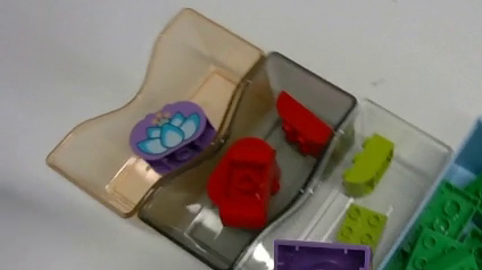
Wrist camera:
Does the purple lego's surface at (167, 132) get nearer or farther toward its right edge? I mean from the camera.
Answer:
Nearer.
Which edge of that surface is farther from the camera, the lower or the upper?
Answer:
Upper.
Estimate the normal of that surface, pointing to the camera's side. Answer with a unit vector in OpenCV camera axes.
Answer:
x=-0.24, y=-0.46, z=-0.85
